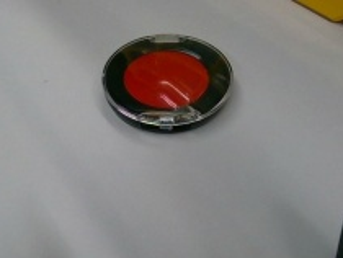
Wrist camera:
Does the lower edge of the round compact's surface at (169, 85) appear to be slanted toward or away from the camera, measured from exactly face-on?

toward

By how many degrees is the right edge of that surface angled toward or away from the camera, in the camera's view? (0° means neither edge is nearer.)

3 degrees away

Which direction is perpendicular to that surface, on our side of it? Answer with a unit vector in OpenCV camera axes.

x=0.05, y=-0.64, z=-0.77

